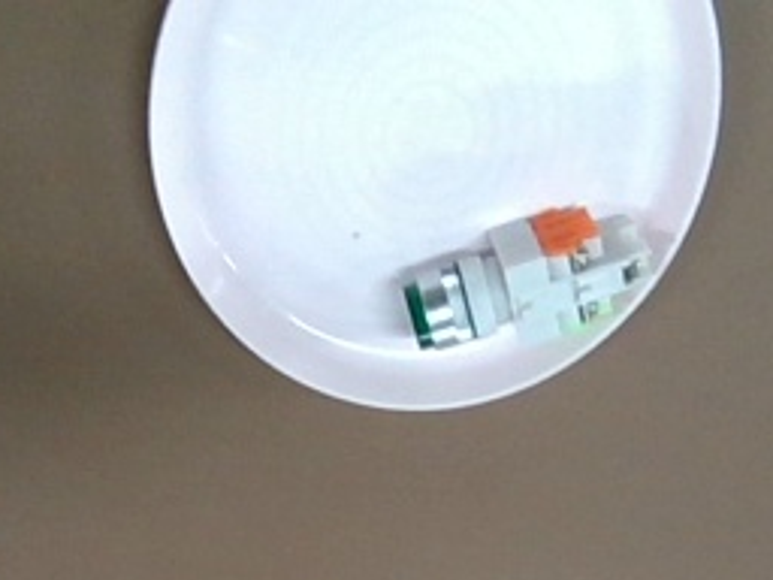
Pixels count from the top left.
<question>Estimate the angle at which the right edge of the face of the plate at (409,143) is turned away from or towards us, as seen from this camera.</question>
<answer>7° away from us</answer>
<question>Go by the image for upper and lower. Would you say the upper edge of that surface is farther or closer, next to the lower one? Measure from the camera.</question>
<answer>closer</answer>
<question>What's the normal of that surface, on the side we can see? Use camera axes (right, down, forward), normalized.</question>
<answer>(0.10, 0.35, -0.93)</answer>
